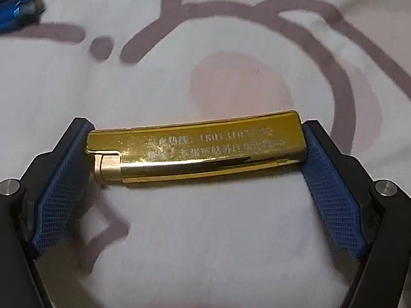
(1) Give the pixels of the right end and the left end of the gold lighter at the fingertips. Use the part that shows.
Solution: <304, 136> and <86, 158>
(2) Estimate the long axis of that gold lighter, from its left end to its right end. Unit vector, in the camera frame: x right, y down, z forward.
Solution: [0.99, -0.11, 0.04]
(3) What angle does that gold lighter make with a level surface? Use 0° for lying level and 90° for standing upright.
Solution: 1°
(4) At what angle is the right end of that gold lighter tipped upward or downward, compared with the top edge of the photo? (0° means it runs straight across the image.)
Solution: Upward by 6°
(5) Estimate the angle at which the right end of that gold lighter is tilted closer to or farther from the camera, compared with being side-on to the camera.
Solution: Farther from the camera by 1°
